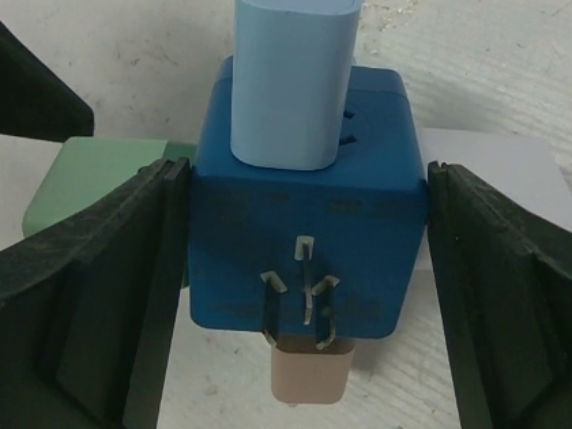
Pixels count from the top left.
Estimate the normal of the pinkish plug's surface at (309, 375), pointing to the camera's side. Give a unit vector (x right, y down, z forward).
(0.03, 0.65, -0.76)
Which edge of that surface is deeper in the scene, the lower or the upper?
lower
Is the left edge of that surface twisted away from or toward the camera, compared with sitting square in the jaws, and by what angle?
4 degrees toward
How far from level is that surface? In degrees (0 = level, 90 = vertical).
49 degrees
